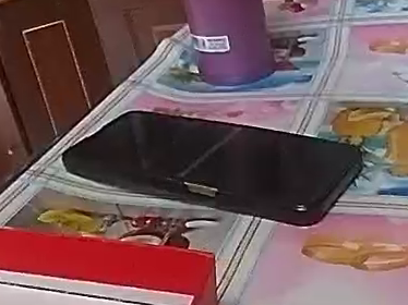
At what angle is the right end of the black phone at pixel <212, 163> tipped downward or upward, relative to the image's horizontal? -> Down by 10 degrees.
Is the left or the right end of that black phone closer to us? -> Right.
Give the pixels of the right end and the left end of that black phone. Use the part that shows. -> <358, 193> and <64, 140>
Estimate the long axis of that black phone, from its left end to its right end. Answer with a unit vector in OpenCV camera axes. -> x=0.85, y=0.13, z=-0.51
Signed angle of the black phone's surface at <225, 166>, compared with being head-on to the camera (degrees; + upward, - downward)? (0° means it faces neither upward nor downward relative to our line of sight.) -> 62
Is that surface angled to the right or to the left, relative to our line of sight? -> Left.
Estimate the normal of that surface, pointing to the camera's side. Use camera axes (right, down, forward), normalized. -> x=-0.13, y=-0.89, z=-0.44
